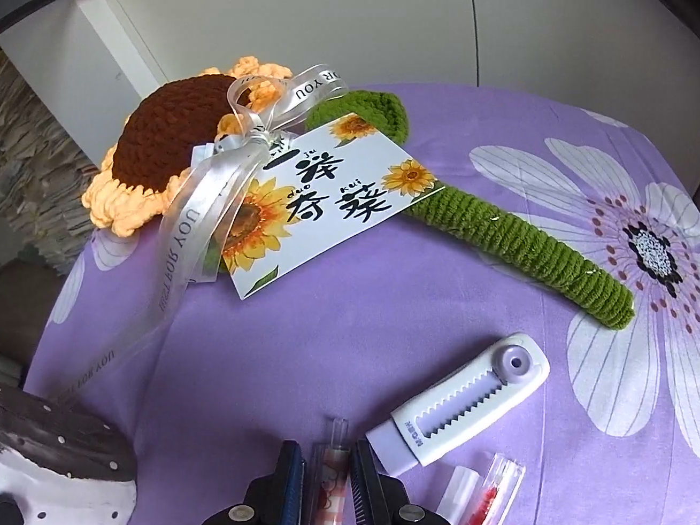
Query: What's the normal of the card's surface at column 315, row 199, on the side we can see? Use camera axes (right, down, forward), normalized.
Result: x=-0.18, y=-0.51, z=-0.84
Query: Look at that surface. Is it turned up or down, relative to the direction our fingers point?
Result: up
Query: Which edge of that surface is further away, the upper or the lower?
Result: upper
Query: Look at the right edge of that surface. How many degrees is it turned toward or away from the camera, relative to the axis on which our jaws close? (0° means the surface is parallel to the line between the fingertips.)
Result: 14 degrees toward
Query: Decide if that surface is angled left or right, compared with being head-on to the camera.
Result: left
